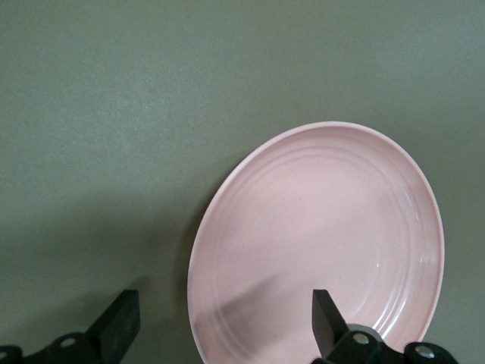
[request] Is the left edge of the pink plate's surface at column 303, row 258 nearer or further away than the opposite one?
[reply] nearer
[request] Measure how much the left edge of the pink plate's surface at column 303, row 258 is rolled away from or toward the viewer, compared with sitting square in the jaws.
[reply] 19 degrees toward
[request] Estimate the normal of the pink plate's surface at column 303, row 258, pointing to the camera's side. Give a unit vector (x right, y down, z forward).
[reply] [0.32, 0.02, -0.95]
